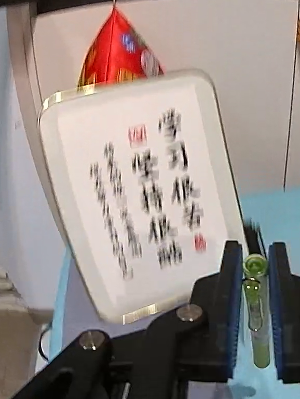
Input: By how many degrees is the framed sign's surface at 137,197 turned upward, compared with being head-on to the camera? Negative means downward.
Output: -7
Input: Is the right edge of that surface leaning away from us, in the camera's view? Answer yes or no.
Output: yes
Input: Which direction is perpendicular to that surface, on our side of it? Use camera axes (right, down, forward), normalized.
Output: x=0.20, y=0.12, z=-0.97
